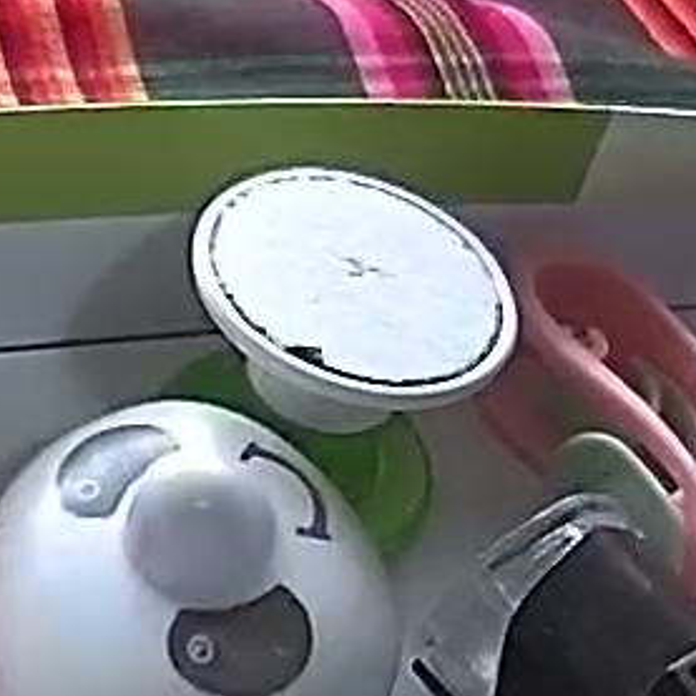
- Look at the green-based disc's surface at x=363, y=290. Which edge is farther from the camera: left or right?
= The right edge.
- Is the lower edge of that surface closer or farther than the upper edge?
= Closer.
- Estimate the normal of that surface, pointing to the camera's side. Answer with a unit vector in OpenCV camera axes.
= [0.27, -0.69, -0.67]
